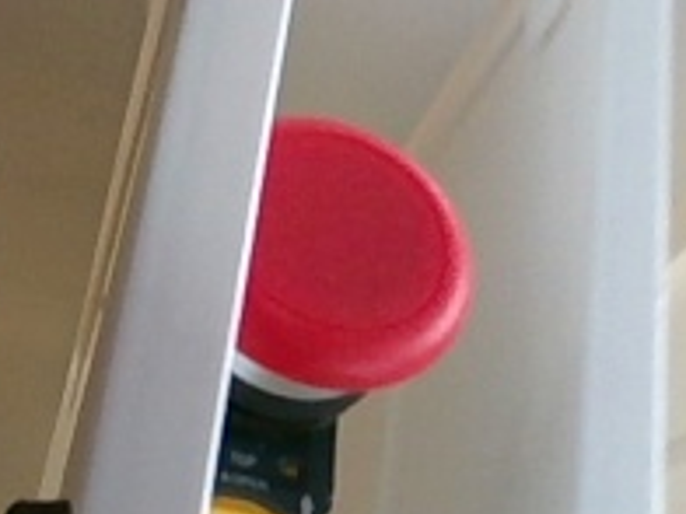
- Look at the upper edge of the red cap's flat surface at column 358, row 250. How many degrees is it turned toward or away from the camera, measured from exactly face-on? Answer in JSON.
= {"direction": "away", "degrees": 29}
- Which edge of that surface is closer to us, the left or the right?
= Left.
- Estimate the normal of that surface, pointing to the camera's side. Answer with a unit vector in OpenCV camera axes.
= (0.24, -0.46, -0.85)
